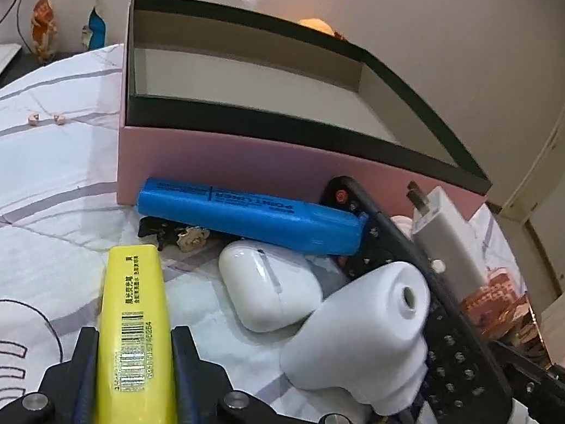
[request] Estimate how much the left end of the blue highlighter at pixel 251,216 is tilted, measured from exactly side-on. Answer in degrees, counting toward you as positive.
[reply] 11
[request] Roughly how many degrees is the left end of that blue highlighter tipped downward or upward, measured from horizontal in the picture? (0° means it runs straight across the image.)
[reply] 12° up
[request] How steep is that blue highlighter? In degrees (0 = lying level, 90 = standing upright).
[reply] 4°
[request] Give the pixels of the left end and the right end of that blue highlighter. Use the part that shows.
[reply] 137,194 and 362,243
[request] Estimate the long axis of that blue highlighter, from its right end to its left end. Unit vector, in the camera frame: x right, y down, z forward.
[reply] [-0.94, -0.21, -0.26]
